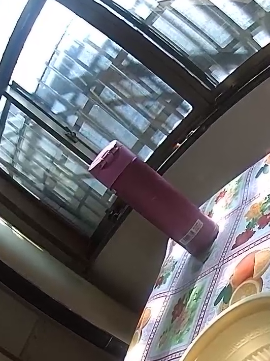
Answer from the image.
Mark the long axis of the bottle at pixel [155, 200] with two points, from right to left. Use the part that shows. [212, 248] and [100, 152]
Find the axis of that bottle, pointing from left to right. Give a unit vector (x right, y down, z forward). x=0.76, y=0.65, z=-0.02
